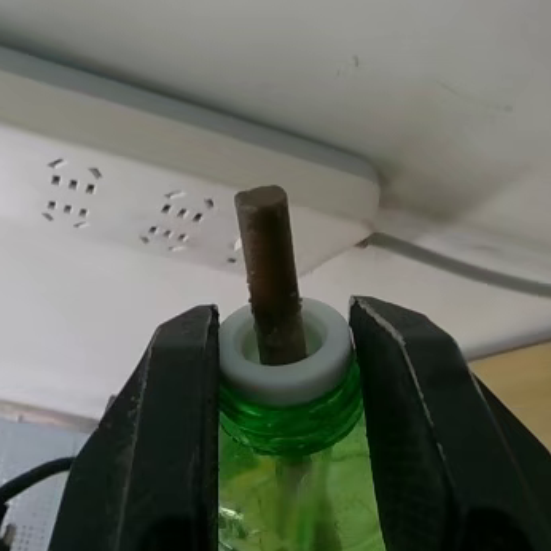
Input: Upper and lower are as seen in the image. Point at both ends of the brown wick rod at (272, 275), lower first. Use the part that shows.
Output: (284, 364) and (261, 187)
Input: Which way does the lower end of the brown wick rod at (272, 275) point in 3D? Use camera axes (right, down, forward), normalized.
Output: x=0.12, y=0.94, z=0.33
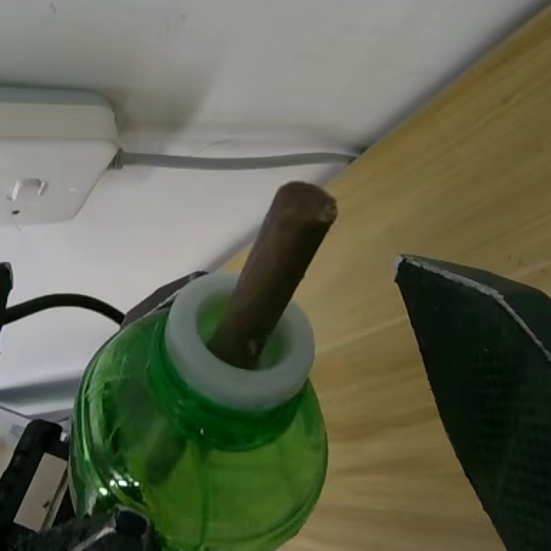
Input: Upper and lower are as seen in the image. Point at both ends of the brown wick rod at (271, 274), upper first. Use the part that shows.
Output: (312, 184) and (229, 364)
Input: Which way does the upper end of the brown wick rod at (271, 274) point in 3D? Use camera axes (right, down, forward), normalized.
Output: x=0.36, y=-0.79, z=-0.50
